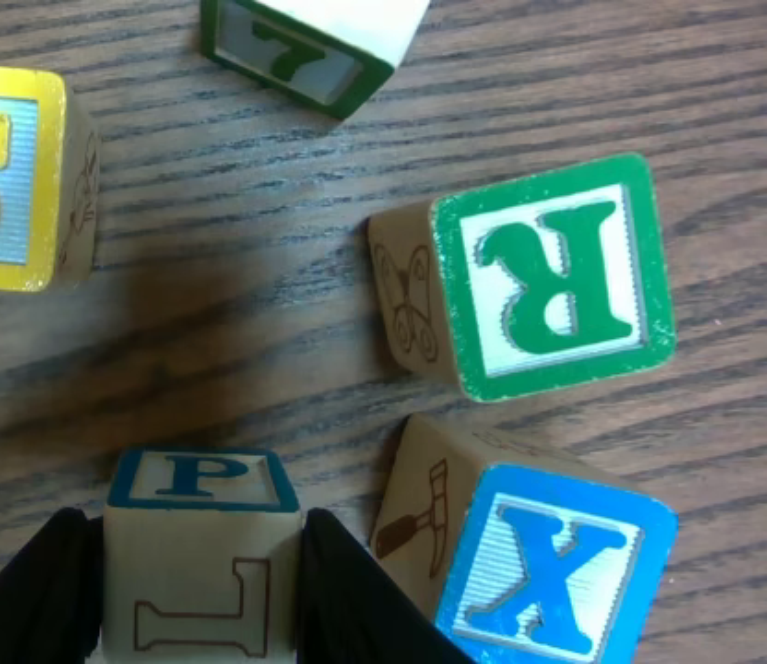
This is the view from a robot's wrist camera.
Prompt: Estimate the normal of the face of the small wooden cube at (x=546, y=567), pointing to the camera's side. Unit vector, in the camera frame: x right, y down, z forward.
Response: (0.28, 0.12, -0.95)

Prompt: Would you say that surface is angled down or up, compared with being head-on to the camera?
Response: down

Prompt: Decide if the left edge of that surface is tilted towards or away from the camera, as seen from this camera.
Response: towards the camera

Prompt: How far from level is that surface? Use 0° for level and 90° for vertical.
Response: 1°

